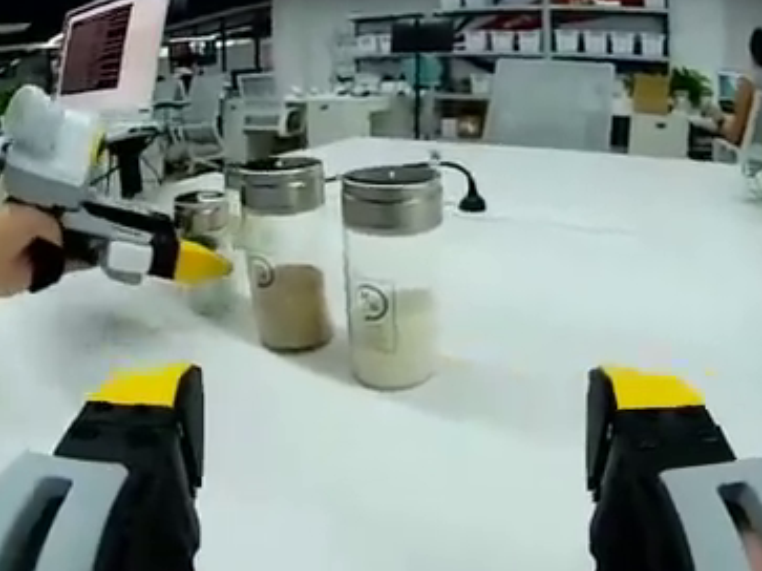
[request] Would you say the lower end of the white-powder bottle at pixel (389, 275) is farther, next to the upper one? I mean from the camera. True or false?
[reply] true
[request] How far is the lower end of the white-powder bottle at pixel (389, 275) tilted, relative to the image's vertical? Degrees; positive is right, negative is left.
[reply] 2
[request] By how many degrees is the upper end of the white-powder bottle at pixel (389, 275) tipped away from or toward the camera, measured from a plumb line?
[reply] 2 degrees away
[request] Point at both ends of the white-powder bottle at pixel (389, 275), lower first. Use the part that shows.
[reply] (394, 389) and (386, 161)
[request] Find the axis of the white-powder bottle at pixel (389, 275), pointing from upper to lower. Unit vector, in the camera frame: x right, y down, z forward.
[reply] (0.04, 0.91, 0.41)
